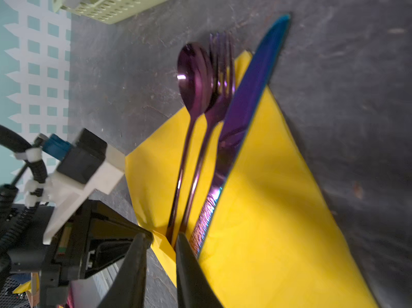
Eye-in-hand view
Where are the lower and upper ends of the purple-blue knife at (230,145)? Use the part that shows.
(192,254) and (276,13)
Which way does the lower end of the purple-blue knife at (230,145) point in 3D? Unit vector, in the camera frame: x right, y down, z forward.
(-0.30, 0.91, 0.28)
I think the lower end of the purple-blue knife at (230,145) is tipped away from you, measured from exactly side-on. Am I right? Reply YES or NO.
YES
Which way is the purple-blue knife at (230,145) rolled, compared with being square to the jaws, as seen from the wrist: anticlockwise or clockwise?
clockwise
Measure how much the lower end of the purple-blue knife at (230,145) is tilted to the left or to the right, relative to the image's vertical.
to the left by 19°
